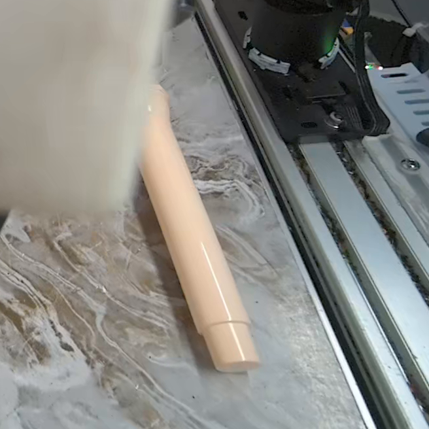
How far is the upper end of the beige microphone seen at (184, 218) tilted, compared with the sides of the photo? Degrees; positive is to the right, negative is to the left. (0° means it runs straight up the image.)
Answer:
-19
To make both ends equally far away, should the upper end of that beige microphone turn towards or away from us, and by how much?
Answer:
Turn it towards us by 30 deg.
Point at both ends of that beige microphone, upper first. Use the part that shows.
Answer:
(140, 91) and (237, 371)
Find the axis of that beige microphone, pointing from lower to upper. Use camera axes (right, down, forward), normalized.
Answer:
x=-0.27, y=-0.84, z=0.46
